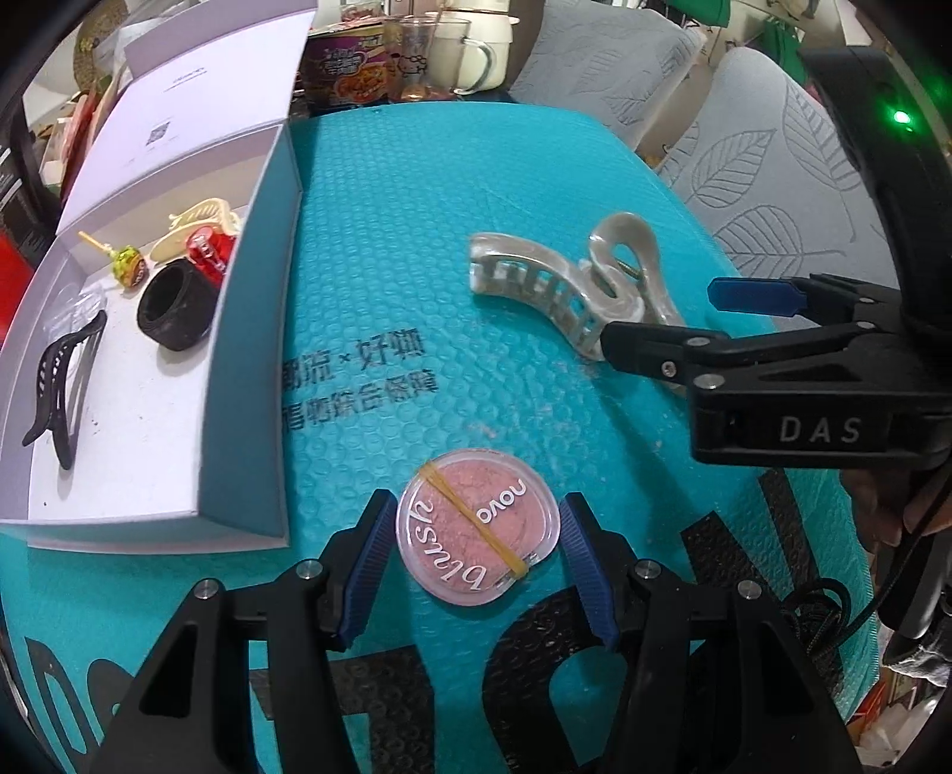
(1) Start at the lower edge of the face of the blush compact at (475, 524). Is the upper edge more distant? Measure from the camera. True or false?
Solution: True.
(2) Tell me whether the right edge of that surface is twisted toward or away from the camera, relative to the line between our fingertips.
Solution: Away.
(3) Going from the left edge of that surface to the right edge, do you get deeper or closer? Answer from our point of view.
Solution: Deeper.
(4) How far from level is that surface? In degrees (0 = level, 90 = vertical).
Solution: 6 deg.
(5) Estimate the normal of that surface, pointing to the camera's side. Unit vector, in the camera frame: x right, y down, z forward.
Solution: x=0.19, y=-0.50, z=-0.84
